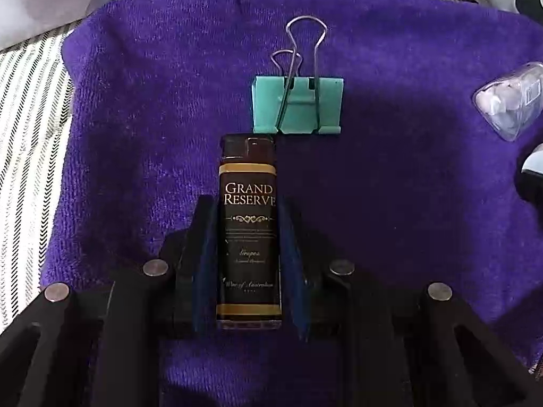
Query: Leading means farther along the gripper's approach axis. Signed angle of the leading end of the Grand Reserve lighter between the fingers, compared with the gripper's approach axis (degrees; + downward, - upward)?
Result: -42
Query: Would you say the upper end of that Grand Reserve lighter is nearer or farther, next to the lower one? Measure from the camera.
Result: farther
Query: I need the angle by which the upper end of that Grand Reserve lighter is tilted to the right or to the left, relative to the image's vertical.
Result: to the left by 1 deg
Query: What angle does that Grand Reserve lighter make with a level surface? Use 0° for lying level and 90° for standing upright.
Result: 1 deg
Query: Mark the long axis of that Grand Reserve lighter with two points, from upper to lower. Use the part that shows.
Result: <248, 134> and <250, 328>
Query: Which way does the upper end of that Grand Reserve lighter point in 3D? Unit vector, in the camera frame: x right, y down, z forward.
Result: (-0.04, -0.95, 0.31)
